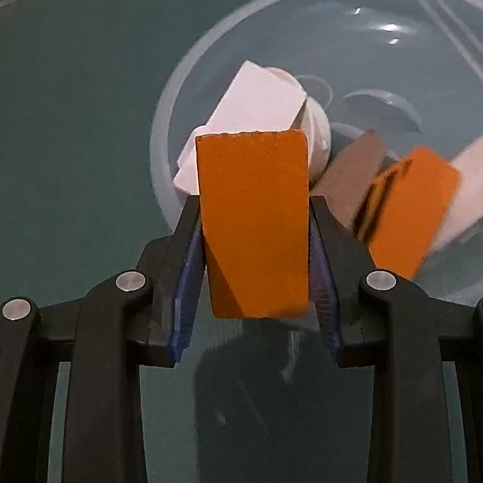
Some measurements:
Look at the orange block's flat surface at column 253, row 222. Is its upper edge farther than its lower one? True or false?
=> false
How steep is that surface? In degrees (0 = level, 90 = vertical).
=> 46°
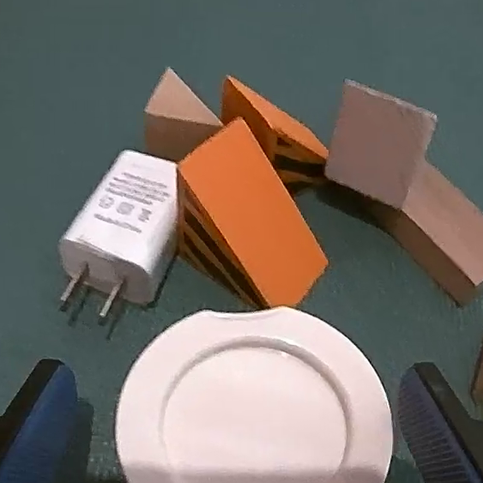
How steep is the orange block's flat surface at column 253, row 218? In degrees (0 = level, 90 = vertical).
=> 46°
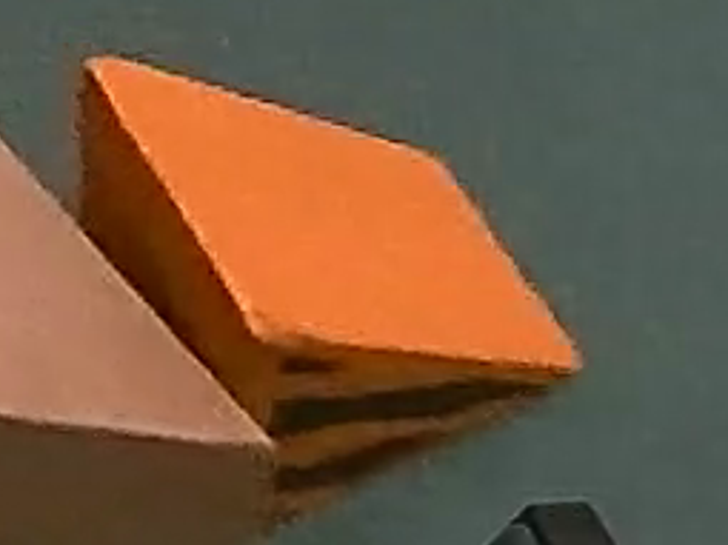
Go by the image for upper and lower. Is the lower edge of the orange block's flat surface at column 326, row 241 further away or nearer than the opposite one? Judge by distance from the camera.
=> nearer
